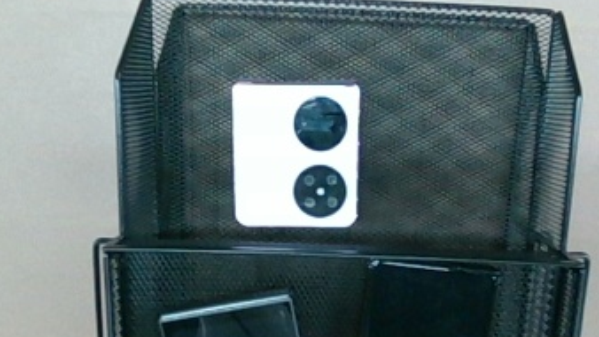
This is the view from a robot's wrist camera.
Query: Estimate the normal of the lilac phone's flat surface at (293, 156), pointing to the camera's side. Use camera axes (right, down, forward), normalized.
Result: (-0.05, 0.13, -0.99)
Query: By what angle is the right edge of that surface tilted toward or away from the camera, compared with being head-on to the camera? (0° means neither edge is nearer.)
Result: 3 degrees toward
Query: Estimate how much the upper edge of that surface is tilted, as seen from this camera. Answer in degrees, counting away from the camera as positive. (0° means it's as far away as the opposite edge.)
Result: -7
